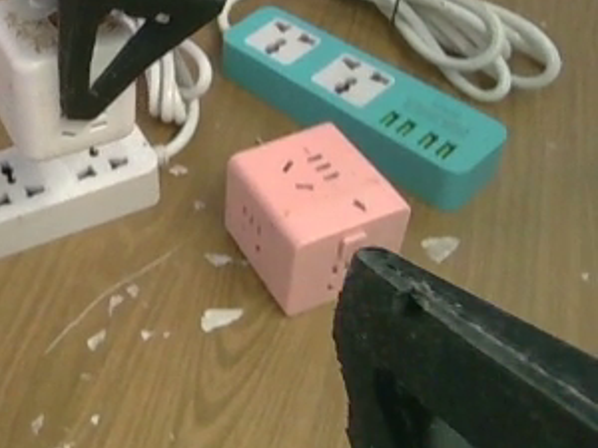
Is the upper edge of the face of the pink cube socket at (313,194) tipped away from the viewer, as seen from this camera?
Yes

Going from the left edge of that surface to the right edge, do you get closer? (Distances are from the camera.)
No

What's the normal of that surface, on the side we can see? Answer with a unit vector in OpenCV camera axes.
x=0.13, y=-0.60, z=-0.79

